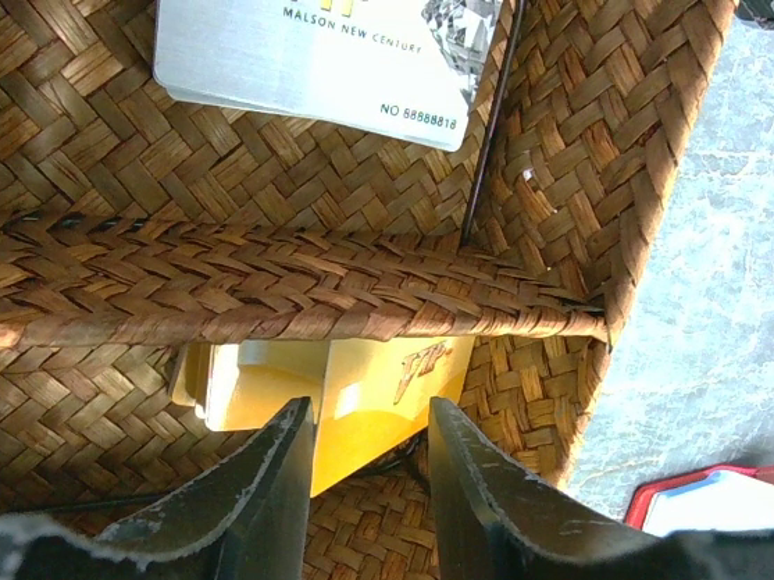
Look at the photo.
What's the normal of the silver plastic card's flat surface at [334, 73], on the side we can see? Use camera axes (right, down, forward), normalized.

x=0.44, y=0.36, z=-0.82

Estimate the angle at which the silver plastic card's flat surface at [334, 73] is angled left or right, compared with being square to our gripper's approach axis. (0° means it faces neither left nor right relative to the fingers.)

right by 27°

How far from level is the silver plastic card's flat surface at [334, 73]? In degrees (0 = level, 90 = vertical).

1°

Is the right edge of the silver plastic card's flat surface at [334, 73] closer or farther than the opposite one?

farther

